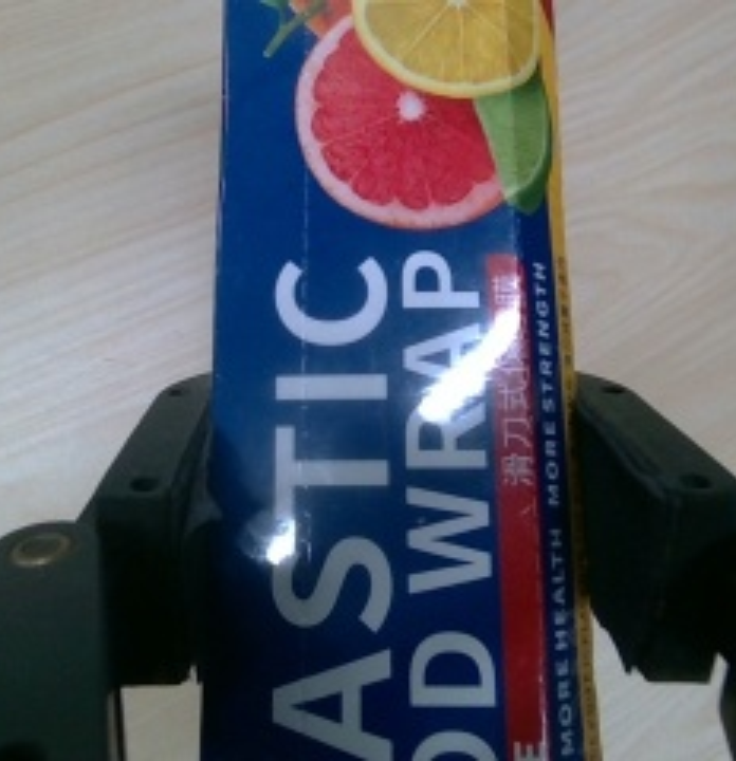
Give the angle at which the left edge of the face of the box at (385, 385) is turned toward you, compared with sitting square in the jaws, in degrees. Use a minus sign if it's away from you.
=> 4
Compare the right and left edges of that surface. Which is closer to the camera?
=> The left edge.
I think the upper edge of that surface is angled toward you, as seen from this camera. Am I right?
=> No.
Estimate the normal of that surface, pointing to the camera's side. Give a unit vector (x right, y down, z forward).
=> x=0.13, y=-0.23, z=-0.96
